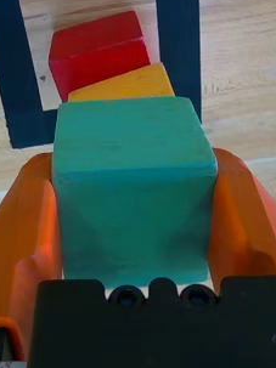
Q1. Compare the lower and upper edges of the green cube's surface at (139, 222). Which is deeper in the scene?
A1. The lower edge.

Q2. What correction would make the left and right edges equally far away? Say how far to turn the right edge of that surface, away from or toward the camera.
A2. Turn it 6 deg toward the camera.

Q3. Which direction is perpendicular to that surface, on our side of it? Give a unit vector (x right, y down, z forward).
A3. (0.08, 0.53, -0.84)

